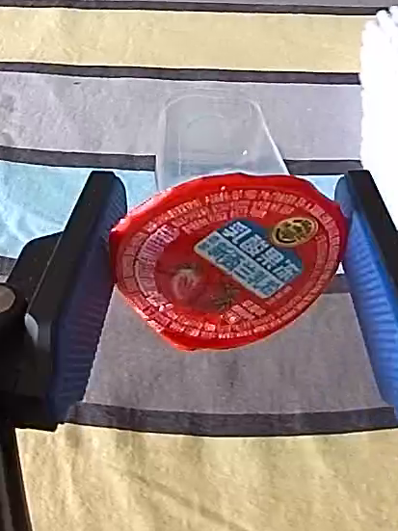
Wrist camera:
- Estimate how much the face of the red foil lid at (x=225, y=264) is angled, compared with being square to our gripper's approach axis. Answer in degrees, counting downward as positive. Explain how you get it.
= Normal (right, down, forward): [0.08, 0.62, -0.78]
Fingers: [0.04, -0.61, 0.79]
Result: 1
